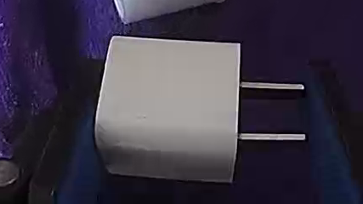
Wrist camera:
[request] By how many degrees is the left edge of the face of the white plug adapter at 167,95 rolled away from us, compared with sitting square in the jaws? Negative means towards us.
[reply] 0
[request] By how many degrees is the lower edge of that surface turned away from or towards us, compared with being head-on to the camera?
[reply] Towards us by 20 degrees.
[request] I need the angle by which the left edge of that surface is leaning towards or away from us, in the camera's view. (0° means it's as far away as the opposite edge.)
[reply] Away from us by 4 degrees.
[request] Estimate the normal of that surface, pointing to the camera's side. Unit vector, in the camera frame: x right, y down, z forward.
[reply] (-0.04, -0.33, -0.94)
